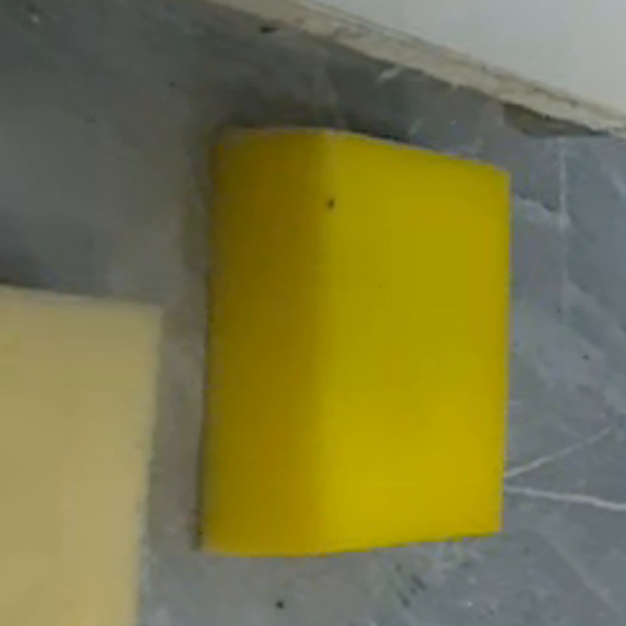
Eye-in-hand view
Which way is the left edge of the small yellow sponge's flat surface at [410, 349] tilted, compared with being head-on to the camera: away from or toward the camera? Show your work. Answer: Normal (right, down, forward): [0.79, 0.00, -0.61]
Result: Toward
